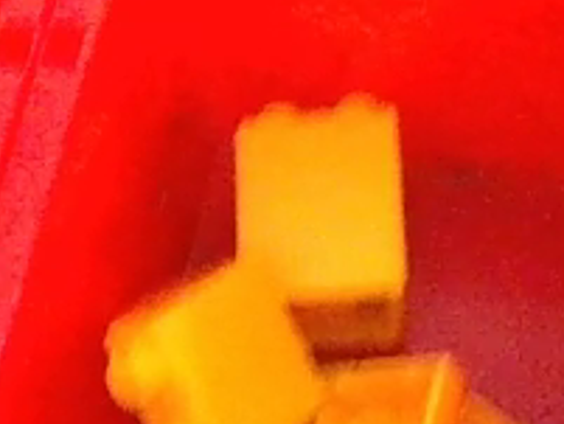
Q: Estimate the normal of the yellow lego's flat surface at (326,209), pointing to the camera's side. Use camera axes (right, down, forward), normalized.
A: [-0.14, -0.42, -0.90]
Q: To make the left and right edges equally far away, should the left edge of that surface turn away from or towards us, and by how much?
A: Turn it towards us by 6°.
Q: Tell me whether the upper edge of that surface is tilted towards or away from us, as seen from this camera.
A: Away from us.
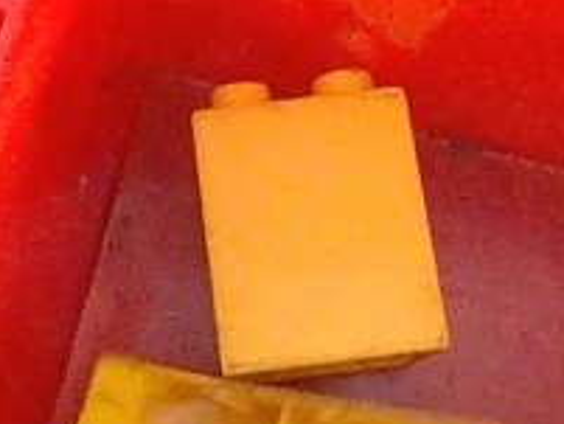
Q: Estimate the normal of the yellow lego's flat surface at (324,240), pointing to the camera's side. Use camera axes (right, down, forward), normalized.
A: [0.02, -0.18, -0.98]
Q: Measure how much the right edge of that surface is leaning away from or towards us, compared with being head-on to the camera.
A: Away from us by 3°.
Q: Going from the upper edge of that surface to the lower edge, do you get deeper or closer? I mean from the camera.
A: Closer.
